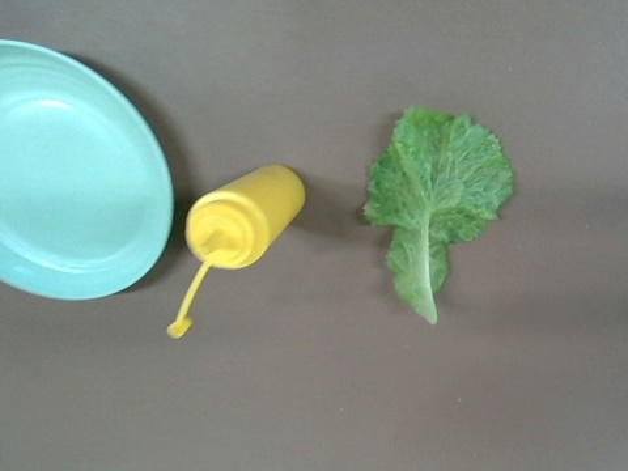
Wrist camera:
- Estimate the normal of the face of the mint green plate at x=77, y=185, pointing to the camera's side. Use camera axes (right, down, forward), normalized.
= (-0.18, 0.25, -0.95)
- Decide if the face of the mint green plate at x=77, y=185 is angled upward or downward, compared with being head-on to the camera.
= down
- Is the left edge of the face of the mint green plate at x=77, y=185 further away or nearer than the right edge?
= further away
